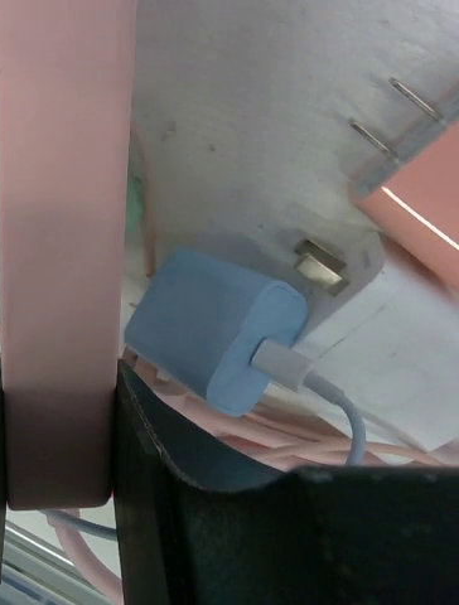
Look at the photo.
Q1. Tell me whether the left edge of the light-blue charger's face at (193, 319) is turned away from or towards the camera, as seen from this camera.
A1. away

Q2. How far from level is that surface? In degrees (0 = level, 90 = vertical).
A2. 52 deg

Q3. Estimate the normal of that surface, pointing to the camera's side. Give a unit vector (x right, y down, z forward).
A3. x=-0.43, y=-0.33, z=-0.84

